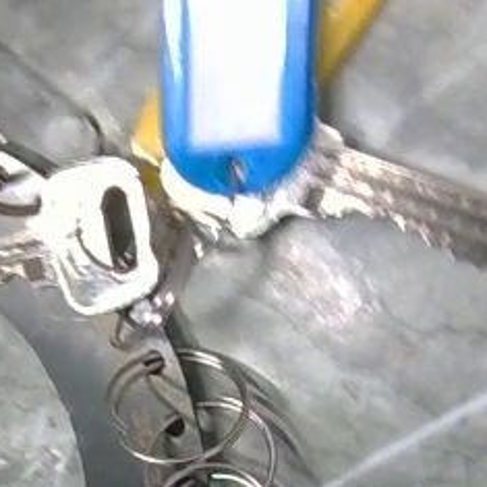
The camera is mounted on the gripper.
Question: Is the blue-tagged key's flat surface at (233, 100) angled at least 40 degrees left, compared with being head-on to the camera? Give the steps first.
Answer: Normal (right, down, forward): (-0.33, 0.09, -0.94)
Result: No

